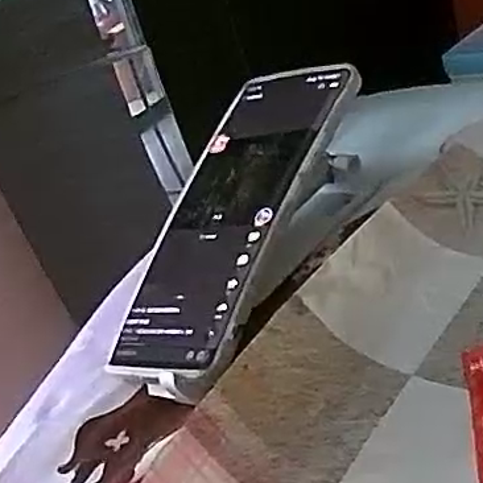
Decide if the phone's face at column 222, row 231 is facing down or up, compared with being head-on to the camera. up
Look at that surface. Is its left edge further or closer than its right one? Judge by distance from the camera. further
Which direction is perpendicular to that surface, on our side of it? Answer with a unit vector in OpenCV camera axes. x=-0.56, y=-0.55, z=-0.62
